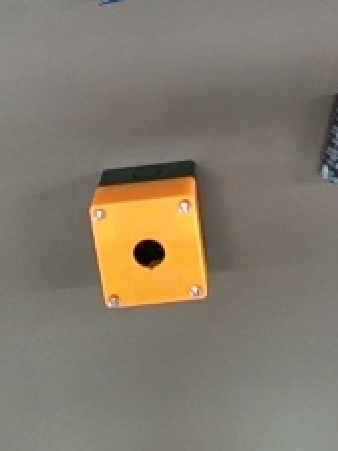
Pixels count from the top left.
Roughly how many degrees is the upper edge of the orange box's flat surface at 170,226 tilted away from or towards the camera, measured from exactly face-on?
27 degrees towards the camera
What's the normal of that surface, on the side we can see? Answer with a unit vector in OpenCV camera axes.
[-0.02, 0.45, -0.89]
